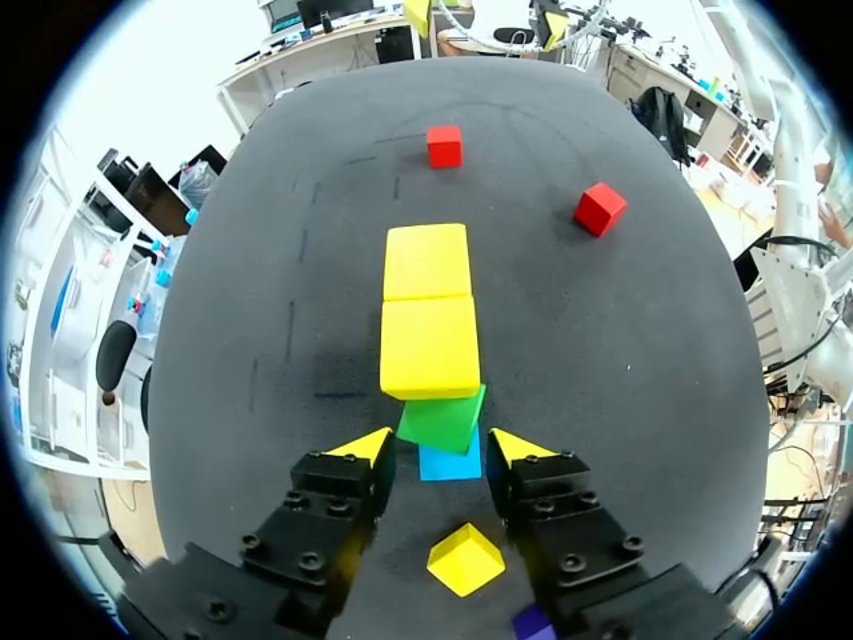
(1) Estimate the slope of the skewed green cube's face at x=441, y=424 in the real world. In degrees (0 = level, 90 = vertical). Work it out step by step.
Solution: Normal (right, down, forward): [-0.14, -0.37, -0.92]
Up: [-0.10, -0.36, -0.93]
Result: 2°.
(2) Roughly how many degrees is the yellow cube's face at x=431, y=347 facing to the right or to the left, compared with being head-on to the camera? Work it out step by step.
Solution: Normal (right, down, forward): [-0.11, -0.39, -0.91]
Result: To the left by 6°.
